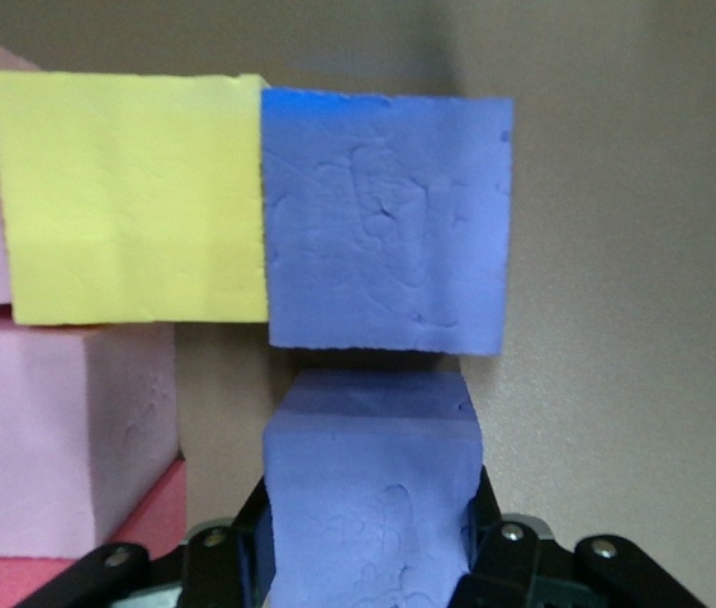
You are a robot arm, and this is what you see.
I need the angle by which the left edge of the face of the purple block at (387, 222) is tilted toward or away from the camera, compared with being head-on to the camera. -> away by 1°
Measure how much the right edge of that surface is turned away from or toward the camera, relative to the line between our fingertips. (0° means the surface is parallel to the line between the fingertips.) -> away by 1°
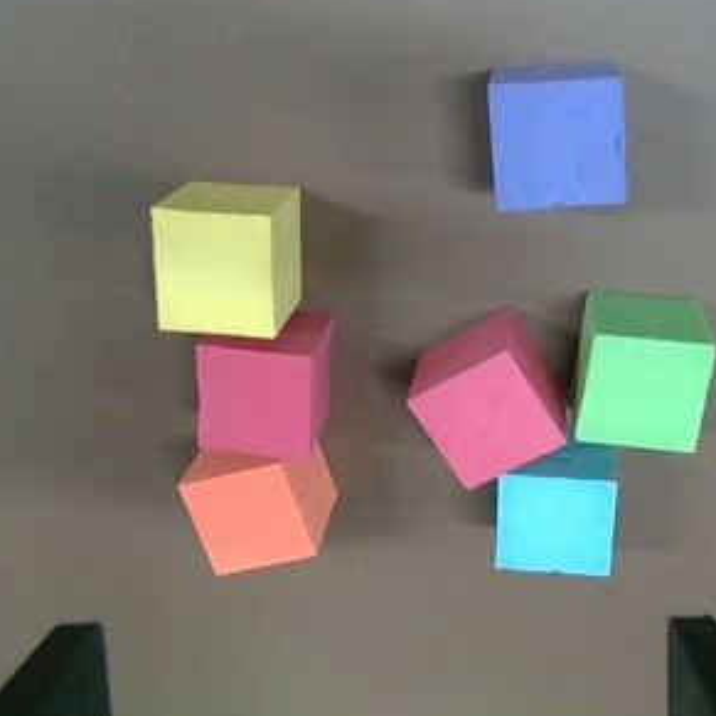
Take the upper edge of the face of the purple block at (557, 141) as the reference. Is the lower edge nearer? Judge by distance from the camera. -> no
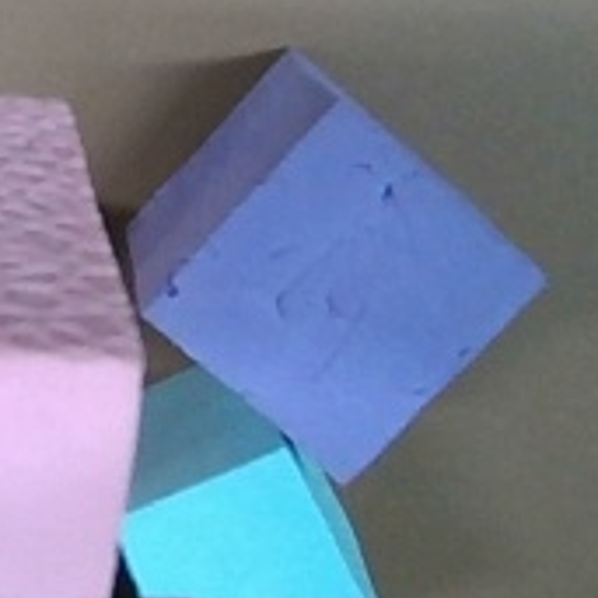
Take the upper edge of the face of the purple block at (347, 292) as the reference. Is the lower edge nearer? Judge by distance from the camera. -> no
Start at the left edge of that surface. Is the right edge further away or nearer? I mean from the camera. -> further away
